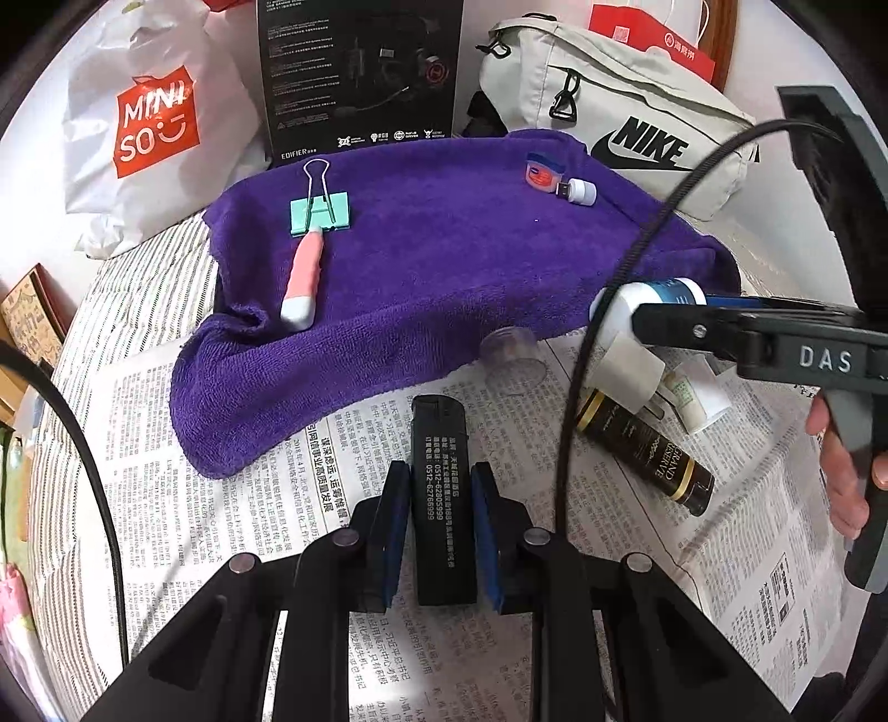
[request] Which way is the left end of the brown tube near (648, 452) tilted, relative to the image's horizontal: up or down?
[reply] up
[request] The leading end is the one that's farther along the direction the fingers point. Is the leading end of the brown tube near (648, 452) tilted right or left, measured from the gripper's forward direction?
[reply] left
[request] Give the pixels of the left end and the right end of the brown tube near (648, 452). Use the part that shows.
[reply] (582, 404) and (710, 503)
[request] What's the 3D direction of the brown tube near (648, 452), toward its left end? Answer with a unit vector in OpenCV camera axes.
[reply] [-0.76, -0.53, 0.38]
